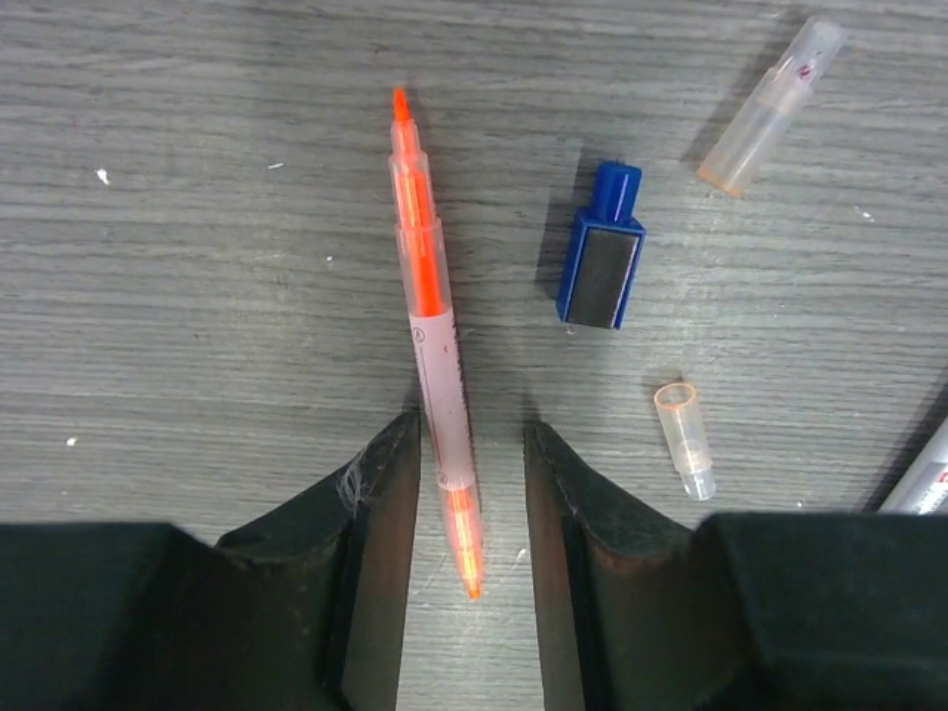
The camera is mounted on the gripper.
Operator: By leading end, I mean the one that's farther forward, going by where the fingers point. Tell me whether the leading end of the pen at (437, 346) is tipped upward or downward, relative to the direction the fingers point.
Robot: Up.
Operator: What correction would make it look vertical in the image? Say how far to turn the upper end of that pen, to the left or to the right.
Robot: Turn it 9° right.
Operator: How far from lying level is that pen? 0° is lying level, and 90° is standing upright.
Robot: 1°.
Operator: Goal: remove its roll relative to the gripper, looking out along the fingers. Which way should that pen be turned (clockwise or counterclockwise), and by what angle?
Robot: Turn it 8° CW.
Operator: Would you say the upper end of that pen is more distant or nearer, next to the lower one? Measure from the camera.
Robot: Nearer.
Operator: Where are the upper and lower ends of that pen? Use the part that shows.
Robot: (398, 88) and (475, 598)
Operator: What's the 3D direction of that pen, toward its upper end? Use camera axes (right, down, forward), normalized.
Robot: [-0.11, -0.90, -0.43]
